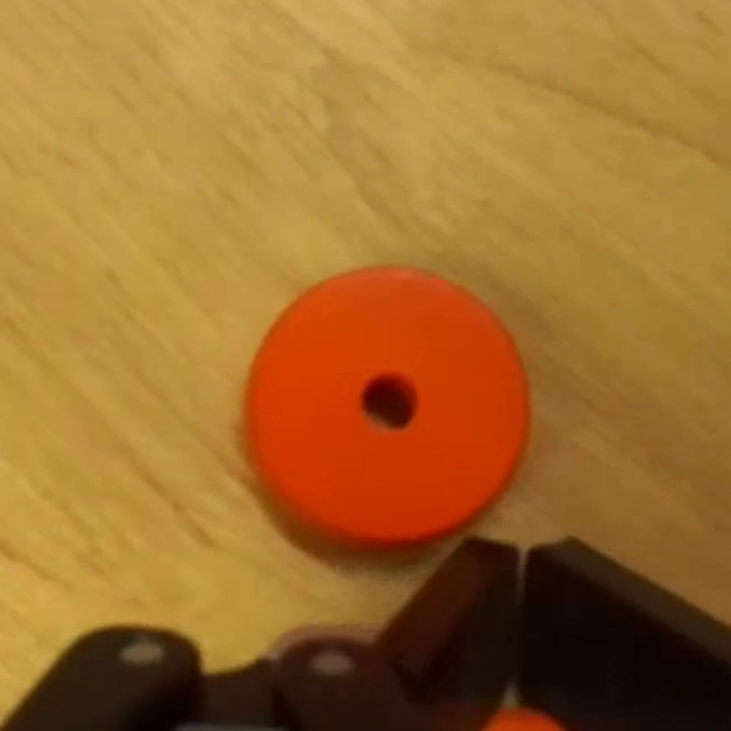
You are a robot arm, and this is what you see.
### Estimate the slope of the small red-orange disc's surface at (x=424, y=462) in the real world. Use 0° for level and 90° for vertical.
1°

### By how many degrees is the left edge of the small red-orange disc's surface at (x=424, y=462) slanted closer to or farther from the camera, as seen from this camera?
Closer by 9°

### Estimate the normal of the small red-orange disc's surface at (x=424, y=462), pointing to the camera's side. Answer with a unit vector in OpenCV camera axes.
x=0.10, y=-0.14, z=-0.99

